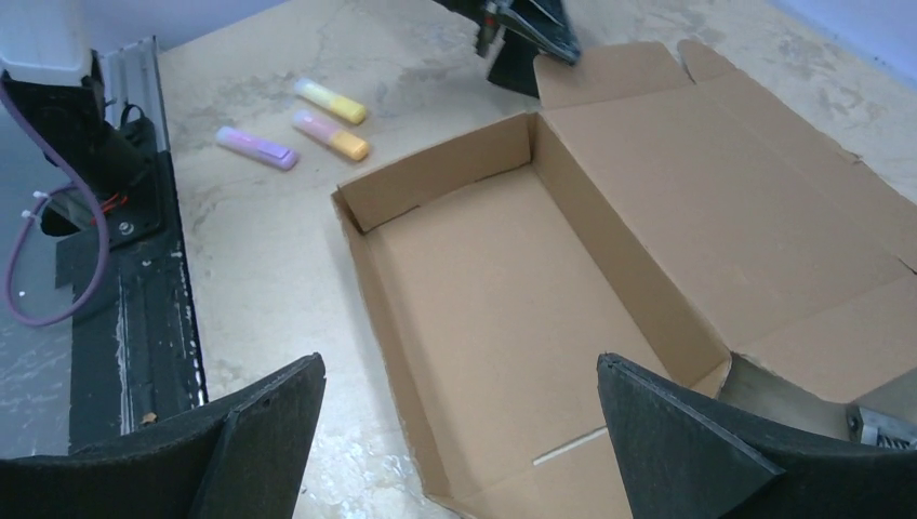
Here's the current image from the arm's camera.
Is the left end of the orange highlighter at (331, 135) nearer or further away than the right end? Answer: further away
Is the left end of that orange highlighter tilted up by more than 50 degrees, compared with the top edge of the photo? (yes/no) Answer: no
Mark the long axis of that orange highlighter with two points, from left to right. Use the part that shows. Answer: (294, 115) and (367, 154)
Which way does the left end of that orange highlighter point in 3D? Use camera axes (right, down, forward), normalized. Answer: (-0.74, -0.45, 0.49)
